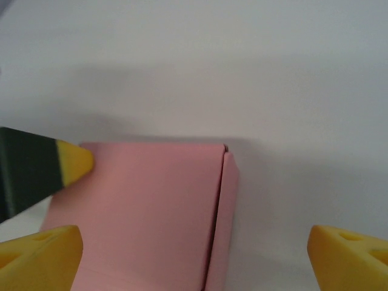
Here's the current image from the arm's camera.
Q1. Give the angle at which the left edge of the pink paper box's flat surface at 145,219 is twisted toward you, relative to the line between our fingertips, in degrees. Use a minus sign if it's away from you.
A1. -19

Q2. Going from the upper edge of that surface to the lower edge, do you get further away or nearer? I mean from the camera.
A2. nearer

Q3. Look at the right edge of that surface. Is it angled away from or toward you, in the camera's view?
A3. toward

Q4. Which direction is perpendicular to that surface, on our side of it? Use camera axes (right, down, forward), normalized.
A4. x=-0.34, y=-0.41, z=-0.85

